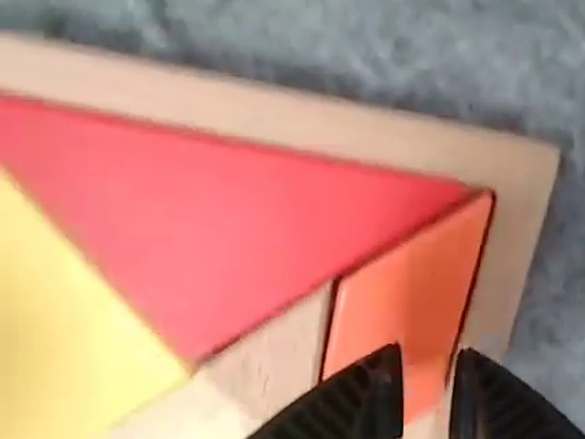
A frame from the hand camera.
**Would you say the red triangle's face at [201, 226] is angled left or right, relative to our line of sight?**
left

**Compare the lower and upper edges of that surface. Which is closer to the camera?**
upper

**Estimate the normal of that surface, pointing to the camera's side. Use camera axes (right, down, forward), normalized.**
[-0.26, 0.32, -0.91]

